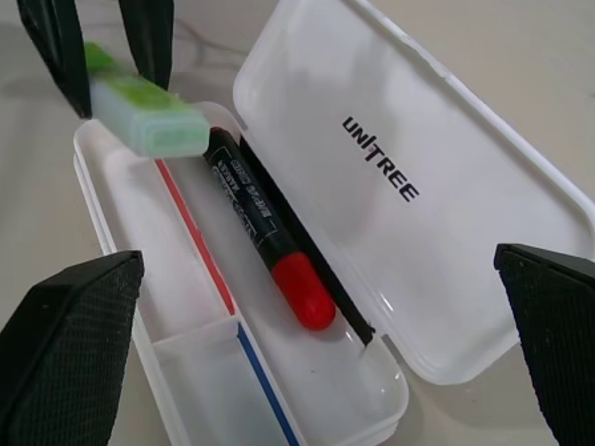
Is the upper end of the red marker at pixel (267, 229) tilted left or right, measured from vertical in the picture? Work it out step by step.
Ends: upper (209, 131); lower (325, 328)
Result: Left.
